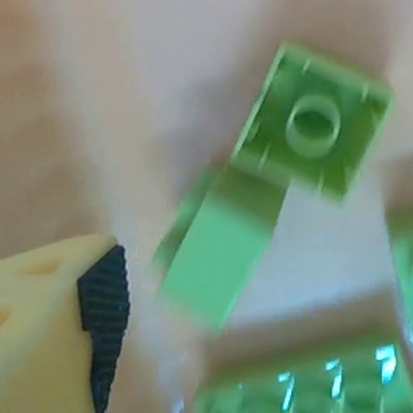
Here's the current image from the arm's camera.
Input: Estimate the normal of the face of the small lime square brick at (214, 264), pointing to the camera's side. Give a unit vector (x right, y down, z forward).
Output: [-0.24, 0.38, -0.89]
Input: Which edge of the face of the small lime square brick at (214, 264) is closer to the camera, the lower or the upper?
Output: upper
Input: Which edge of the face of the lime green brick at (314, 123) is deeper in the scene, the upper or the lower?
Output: lower
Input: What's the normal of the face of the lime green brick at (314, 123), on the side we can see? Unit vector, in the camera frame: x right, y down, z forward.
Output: [-0.22, 0.42, -0.88]
